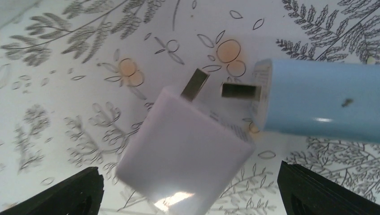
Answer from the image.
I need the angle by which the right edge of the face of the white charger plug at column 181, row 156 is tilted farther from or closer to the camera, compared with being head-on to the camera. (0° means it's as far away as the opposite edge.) closer to the camera by 12°
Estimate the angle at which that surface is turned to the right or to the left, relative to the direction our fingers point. to the left by 7°
